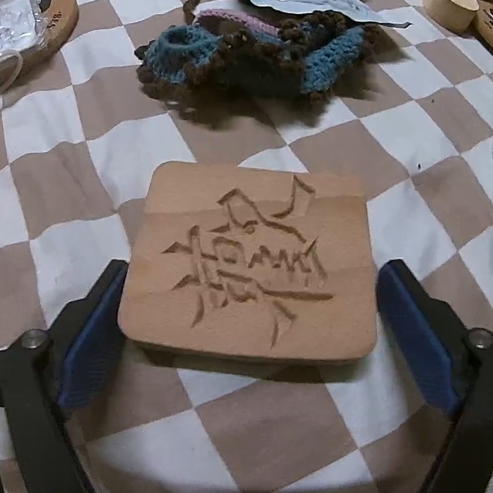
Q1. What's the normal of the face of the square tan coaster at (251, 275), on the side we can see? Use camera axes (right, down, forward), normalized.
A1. x=0.04, y=-0.40, z=-0.92

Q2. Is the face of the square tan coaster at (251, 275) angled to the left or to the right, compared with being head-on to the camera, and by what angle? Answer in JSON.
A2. {"direction": "right", "degrees": 3}

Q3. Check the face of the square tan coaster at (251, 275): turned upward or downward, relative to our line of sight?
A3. Up.

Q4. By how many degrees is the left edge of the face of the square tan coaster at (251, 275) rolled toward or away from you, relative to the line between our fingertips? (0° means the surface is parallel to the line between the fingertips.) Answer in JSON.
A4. {"direction": "toward", "degrees": 2}

